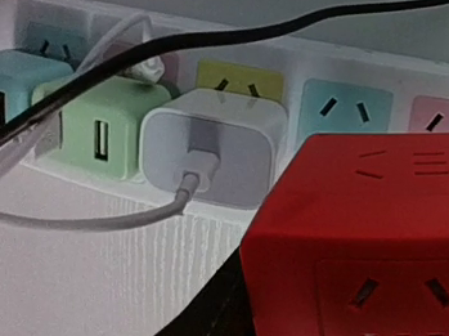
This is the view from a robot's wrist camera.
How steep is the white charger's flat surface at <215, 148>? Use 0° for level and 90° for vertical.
5°
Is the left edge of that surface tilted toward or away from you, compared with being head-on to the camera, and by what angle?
19° away
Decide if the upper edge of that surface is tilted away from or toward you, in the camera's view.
toward
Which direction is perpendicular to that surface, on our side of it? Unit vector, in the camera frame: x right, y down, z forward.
[-0.29, 0.33, -0.90]
